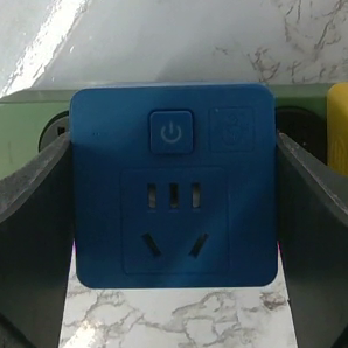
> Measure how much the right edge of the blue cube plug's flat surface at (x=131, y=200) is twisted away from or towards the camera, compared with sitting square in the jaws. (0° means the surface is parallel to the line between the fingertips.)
3 deg towards
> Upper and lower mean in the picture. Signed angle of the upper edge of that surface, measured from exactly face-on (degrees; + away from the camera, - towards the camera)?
-19
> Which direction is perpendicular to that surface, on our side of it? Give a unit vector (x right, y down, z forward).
(-0.07, 0.26, -0.96)
